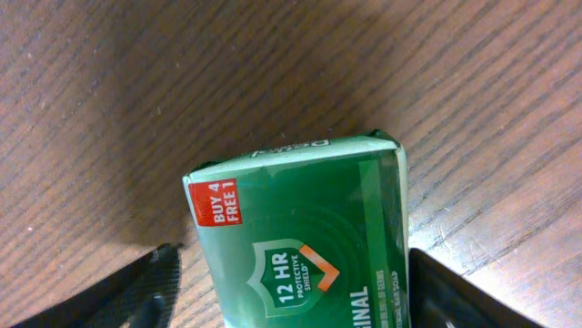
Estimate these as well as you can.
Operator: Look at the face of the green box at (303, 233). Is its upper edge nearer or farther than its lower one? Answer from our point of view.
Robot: Nearer.
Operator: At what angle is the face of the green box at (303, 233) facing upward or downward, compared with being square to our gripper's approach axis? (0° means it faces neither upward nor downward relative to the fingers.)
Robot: 12° up.
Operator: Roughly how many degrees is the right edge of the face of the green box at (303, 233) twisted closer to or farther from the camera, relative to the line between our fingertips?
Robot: 3° closer.
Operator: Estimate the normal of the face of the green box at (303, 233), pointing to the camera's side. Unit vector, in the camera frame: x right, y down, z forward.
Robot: x=-0.05, y=0.22, z=-0.97
